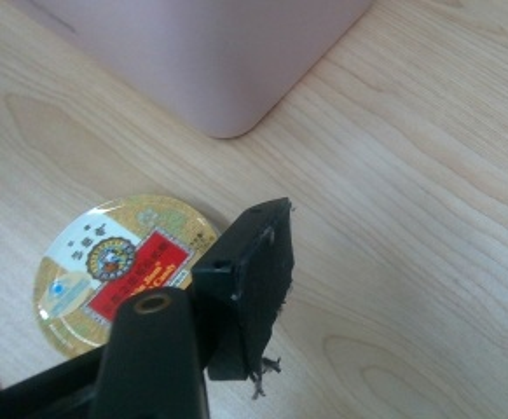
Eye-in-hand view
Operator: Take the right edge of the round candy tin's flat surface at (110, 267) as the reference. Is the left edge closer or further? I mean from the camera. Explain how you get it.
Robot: Normal (right, down, forward): x=-0.15, y=-0.35, z=-0.92
Result: Further.
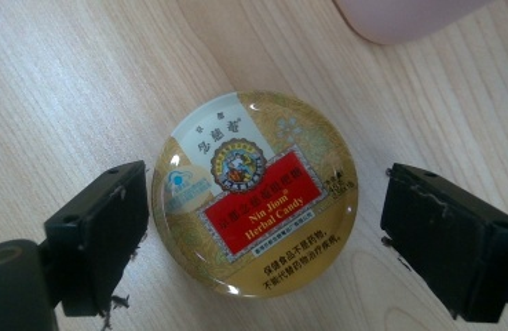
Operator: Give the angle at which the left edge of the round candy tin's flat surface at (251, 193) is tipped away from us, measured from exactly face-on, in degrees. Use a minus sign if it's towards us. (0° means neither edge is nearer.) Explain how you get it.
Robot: Normal (right, down, forward): x=0.13, y=0.01, z=-0.99
Result: -7
